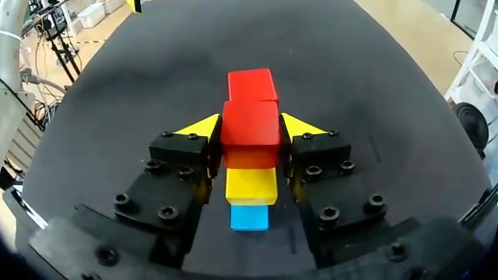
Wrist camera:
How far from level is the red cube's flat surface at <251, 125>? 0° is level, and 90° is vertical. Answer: 2 degrees.
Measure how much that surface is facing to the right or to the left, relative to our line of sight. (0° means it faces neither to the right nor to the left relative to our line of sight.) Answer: 3 degrees to the left.
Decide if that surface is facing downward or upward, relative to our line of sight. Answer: Upward.
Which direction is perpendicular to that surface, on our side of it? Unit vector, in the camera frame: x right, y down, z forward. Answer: [-0.06, -0.46, -0.89]
